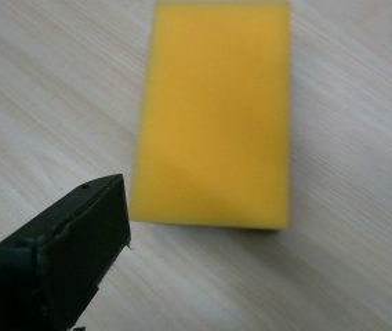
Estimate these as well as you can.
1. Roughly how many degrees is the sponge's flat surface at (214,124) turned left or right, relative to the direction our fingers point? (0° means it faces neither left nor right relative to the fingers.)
3 degrees left
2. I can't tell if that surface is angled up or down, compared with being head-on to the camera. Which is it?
up
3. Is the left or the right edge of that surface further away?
left
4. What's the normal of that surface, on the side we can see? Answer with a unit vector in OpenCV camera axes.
(-0.20, -0.19, -0.96)
